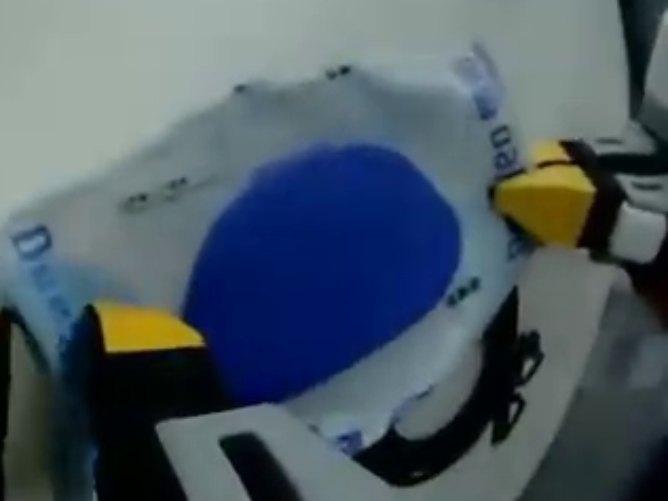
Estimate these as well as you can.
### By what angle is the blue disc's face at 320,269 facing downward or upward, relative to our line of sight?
downward by 4 deg

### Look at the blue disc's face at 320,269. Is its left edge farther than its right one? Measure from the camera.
no

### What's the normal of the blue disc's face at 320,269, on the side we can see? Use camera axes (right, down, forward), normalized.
[0.54, 0.02, -0.84]

